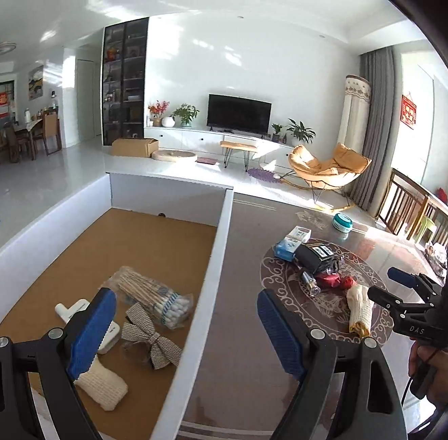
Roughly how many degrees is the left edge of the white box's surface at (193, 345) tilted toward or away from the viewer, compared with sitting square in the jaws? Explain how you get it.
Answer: Normal (right, down, forward): x=0.24, y=-0.81, z=-0.53
Line between the fingertips: x=0.98, y=0.01, z=0.20
Result: Toward by 7°
